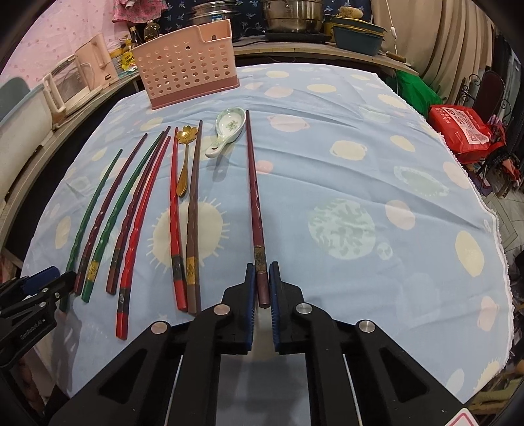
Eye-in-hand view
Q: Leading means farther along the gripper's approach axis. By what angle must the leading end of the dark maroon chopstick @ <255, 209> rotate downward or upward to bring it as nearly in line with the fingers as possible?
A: Turn it down by 41 deg
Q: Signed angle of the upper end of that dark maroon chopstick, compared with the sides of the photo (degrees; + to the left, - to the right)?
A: 5
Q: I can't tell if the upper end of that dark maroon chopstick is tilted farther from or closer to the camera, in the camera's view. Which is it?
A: Farther
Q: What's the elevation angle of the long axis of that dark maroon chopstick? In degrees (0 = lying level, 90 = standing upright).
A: 0 deg
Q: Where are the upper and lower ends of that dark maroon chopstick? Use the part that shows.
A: <247, 110> and <264, 308>
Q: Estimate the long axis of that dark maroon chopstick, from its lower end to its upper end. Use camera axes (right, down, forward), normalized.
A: x=-0.09, y=-0.80, z=0.59
